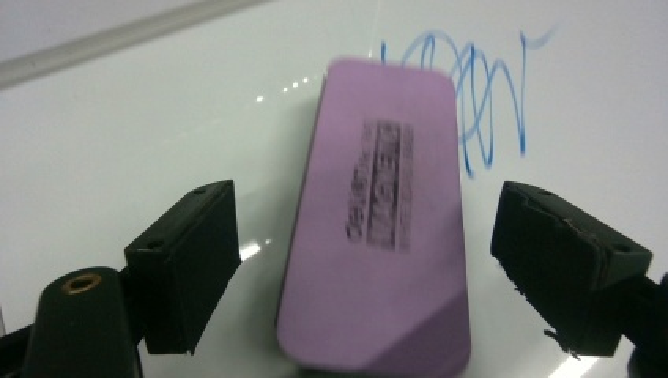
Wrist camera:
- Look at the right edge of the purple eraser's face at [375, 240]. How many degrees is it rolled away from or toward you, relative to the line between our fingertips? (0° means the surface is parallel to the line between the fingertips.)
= away by 4 degrees
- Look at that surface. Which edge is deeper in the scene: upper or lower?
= upper
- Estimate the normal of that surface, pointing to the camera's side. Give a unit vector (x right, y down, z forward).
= [0.06, -0.48, -0.88]
